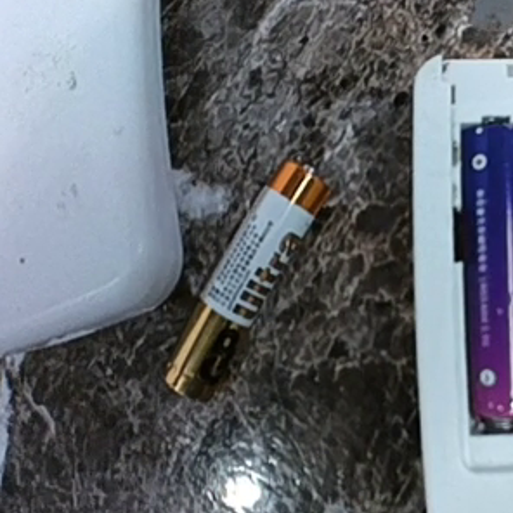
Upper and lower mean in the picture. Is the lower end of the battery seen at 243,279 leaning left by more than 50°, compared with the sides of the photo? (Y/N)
N
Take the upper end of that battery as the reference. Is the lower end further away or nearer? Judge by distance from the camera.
Further away
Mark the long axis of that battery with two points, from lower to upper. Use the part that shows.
183,395 and 310,167
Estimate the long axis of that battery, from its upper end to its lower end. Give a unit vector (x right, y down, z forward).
[-0.51, 0.86, 0.09]
